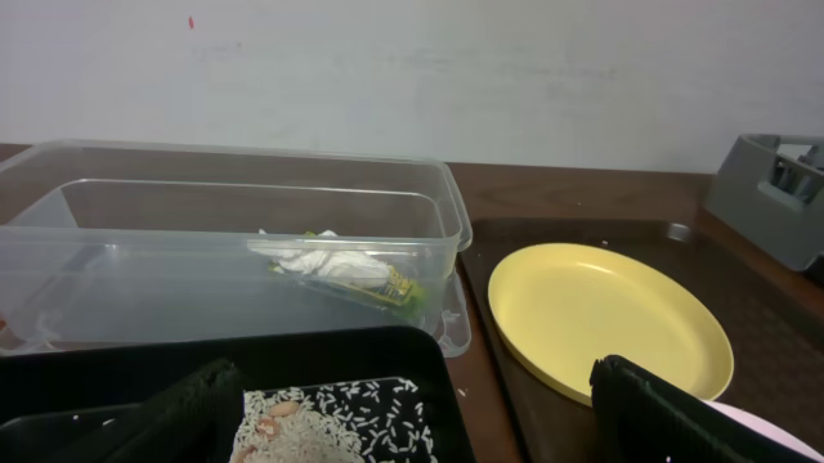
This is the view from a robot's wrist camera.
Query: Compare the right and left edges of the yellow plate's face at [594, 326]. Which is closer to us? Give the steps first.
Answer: Normal (right, down, forward): x=0.08, y=-0.83, z=-0.56
Result: the left edge
